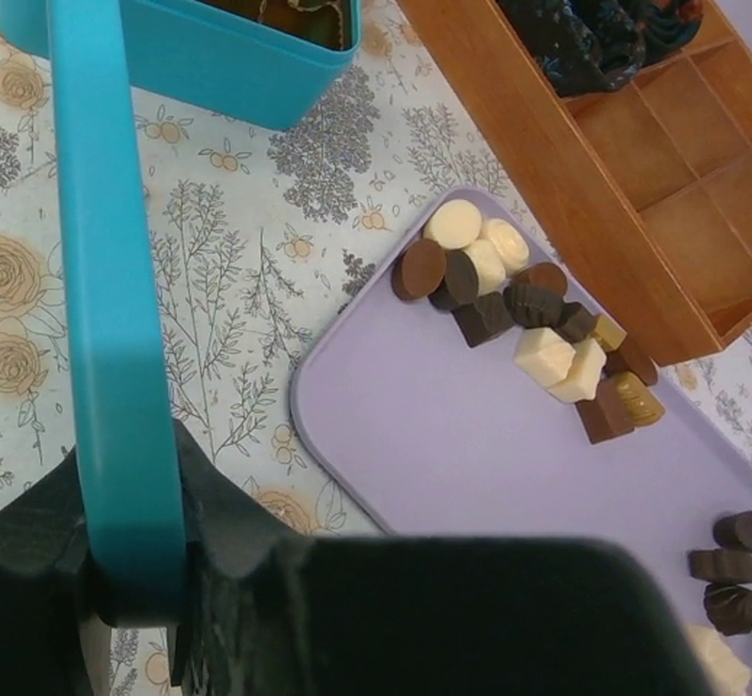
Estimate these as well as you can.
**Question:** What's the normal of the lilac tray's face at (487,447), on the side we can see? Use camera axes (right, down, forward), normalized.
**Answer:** x=0.61, y=-0.31, z=-0.73

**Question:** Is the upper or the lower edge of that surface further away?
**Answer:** Upper.

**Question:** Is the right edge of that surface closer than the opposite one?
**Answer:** Nope.

